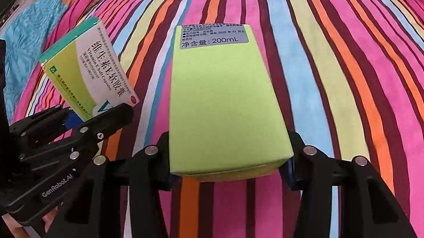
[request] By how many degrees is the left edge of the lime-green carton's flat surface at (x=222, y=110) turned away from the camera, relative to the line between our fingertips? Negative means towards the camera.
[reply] 1
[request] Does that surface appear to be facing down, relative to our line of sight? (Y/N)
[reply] N
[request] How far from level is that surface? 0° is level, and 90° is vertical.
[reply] 7°
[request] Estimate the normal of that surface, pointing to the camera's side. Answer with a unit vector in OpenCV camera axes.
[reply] (-0.11, -0.38, -0.92)
